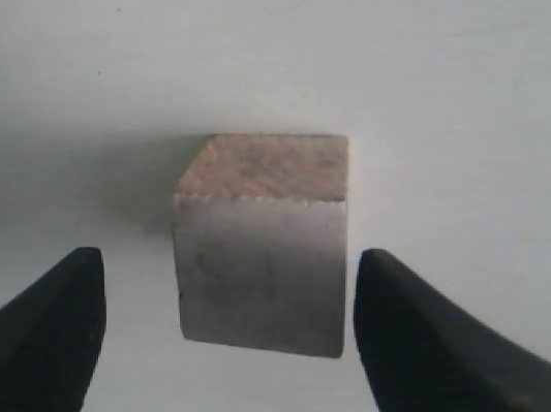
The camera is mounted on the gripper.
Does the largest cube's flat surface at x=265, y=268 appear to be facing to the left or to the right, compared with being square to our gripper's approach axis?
left
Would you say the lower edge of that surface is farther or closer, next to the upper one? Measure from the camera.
farther
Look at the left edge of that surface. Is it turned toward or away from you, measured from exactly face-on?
away
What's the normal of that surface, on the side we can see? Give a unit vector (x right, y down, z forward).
x=-0.13, y=0.43, z=-0.89
